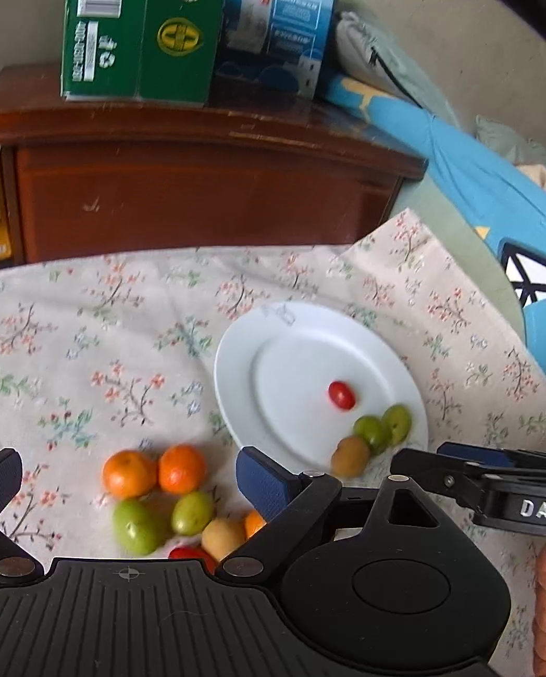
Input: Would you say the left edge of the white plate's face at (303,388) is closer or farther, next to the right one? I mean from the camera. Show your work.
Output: Normal (right, down, forward): [0.35, -0.65, -0.67]
Result: closer
